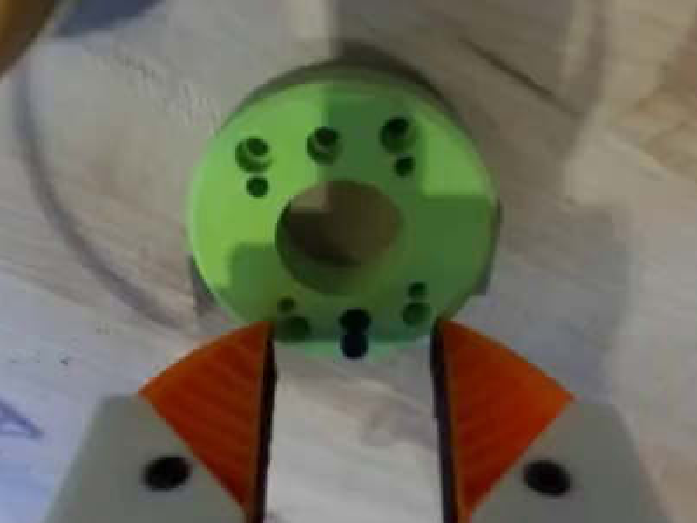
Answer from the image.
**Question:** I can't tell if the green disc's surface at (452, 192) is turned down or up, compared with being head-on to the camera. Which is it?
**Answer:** down

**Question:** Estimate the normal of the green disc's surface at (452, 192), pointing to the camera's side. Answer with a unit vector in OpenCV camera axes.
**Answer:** (-0.01, 0.51, -0.86)

